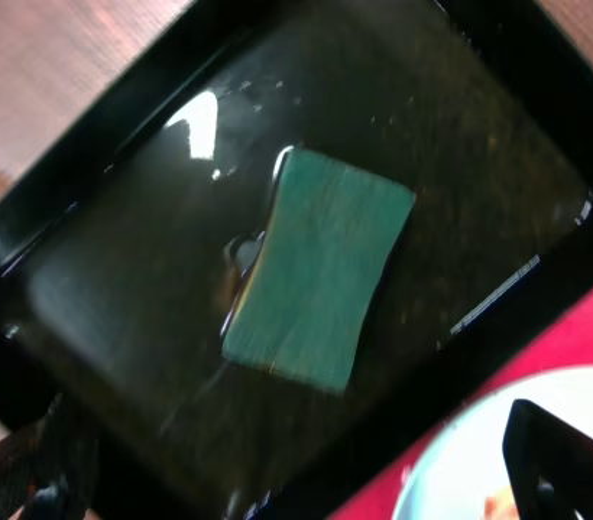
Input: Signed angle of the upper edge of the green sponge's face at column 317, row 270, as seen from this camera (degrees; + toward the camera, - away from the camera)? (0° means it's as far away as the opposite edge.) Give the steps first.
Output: Normal (right, down, forward): [-0.08, 0.11, -0.99]
Result: 8
